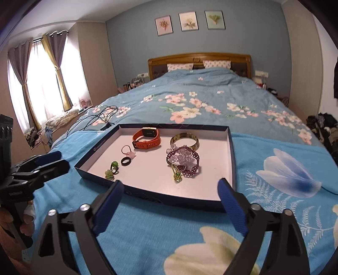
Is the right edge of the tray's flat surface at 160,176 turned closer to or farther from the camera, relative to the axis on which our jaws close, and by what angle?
8 degrees closer

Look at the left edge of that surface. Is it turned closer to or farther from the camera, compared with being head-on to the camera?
farther

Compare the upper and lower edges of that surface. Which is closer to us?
lower

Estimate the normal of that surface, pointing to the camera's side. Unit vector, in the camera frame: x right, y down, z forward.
x=-0.14, y=-0.83, z=-0.54

